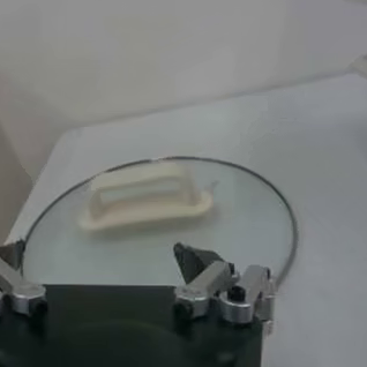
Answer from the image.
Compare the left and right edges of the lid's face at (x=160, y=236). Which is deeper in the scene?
the left edge

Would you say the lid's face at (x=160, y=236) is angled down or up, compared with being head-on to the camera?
up

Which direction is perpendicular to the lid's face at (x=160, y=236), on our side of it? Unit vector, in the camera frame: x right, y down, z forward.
[-0.15, -0.83, -0.54]

